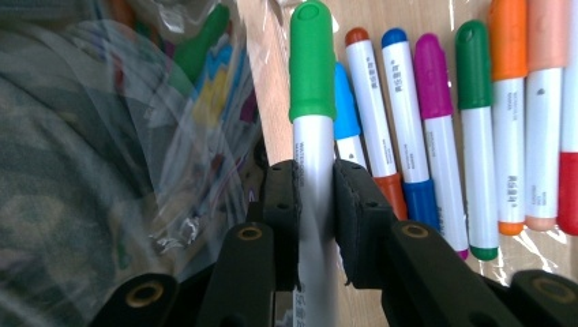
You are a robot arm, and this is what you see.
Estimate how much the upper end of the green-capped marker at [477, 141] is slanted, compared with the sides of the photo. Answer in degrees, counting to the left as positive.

4

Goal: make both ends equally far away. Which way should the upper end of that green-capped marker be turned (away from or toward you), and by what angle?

Turn it 7° away from me.

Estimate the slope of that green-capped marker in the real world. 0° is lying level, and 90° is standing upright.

1°.

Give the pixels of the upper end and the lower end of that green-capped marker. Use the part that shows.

[470, 21] and [485, 260]

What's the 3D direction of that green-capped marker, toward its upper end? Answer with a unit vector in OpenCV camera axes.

x=-0.14, y=-0.98, z=-0.12

